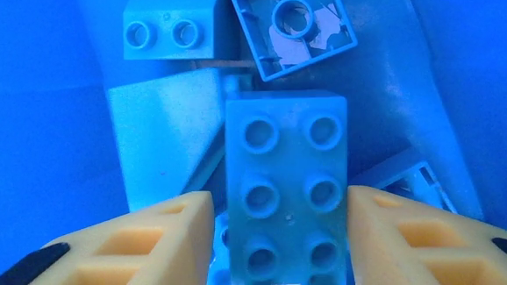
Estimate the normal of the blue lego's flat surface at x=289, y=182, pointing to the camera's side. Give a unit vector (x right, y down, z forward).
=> (-0.01, 0.24, -0.97)
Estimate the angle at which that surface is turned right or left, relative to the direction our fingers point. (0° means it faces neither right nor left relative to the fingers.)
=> right by 3°
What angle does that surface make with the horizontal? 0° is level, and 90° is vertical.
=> 14°
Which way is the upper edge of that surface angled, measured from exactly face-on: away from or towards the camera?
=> towards the camera
